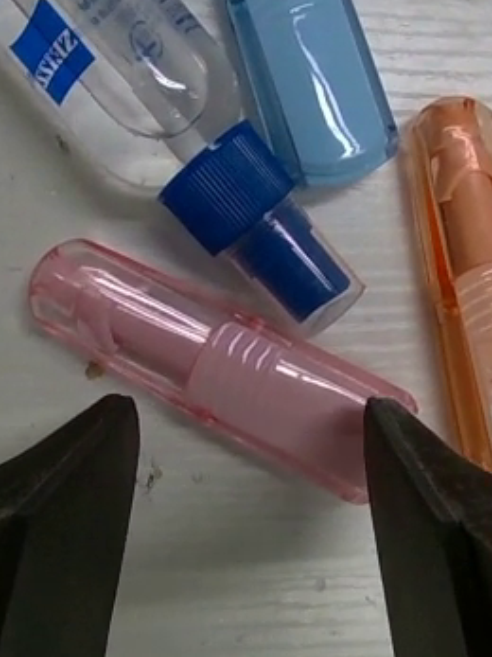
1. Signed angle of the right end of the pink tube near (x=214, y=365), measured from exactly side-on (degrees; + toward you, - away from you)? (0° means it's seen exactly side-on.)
-5
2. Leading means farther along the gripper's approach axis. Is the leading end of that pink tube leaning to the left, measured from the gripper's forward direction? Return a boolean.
true
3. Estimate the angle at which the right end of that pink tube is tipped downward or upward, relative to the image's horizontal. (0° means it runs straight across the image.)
downward by 28 degrees
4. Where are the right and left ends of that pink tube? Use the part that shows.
(x=390, y=456) and (x=35, y=270)
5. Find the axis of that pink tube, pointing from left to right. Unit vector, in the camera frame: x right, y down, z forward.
[0.88, 0.47, 0.09]
